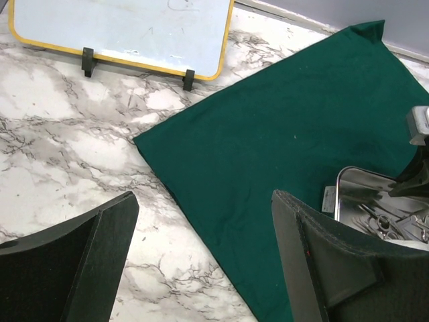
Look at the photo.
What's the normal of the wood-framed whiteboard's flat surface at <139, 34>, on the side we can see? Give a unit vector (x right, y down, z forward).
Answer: [0.16, 0.18, -0.97]
